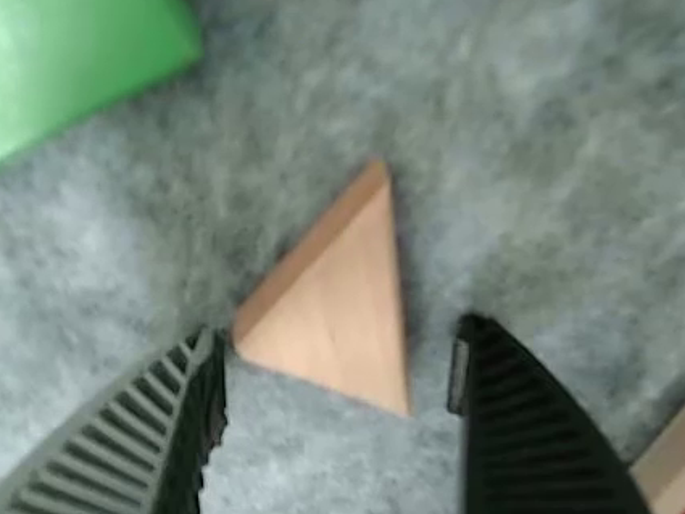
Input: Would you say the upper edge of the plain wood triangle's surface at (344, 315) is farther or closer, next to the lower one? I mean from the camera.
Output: Closer
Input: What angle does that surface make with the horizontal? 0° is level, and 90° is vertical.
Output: 3 degrees
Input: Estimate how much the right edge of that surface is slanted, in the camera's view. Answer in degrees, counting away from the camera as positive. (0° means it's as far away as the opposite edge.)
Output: 5
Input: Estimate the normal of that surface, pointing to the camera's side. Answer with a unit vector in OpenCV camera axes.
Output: (0.06, 0.66, -0.75)
